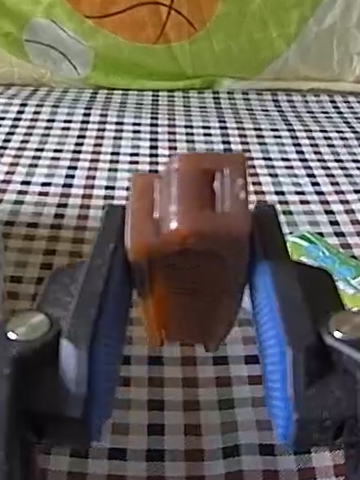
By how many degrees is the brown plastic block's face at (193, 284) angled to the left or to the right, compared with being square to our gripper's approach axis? 0°
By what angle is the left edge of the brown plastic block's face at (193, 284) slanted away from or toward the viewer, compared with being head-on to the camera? 1° toward
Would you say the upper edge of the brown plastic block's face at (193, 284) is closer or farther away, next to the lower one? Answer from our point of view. closer
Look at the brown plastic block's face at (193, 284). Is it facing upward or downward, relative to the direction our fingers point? down
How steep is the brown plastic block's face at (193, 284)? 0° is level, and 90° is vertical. 83°
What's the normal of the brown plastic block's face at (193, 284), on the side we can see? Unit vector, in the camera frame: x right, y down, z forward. [0.00, 0.69, -0.73]
